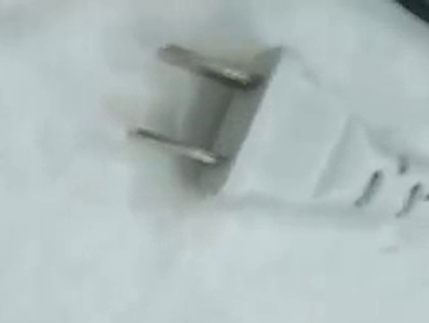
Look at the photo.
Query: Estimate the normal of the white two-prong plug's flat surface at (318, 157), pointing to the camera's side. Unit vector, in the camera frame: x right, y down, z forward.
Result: (0.38, 0.15, -0.91)
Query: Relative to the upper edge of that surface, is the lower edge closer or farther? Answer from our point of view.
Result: Farther
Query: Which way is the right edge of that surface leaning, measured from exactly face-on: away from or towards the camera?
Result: Away
